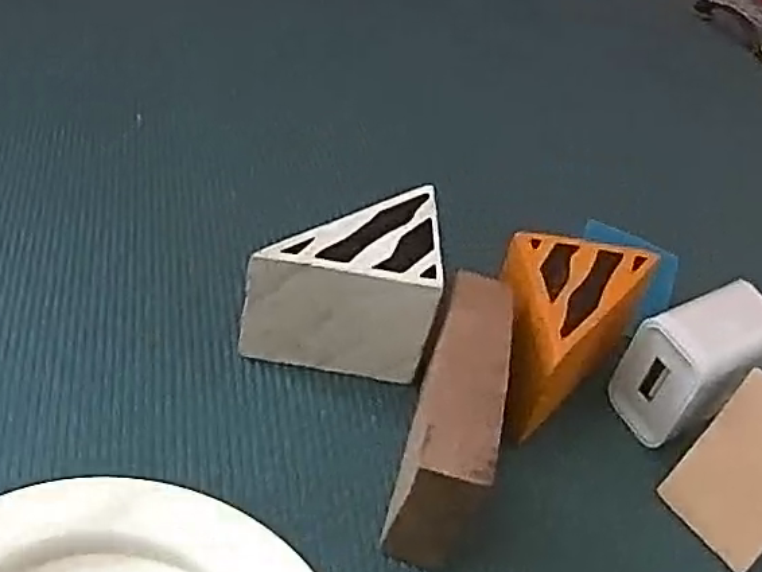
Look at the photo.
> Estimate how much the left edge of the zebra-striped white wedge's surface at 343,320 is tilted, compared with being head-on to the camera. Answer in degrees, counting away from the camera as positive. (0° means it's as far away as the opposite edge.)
7
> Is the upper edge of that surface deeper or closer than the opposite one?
closer
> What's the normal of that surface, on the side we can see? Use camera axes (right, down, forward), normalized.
[-0.06, 0.58, -0.81]
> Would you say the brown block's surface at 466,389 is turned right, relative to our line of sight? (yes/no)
yes
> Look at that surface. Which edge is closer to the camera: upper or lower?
lower
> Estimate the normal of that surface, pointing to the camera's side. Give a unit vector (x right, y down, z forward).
[0.19, -0.76, -0.62]
